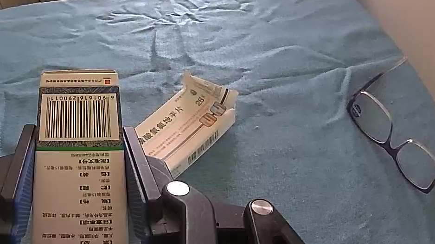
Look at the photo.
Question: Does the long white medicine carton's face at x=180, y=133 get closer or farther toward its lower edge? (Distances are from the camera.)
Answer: closer

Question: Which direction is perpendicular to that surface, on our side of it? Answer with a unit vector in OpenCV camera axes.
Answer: (0.10, -0.61, -0.79)

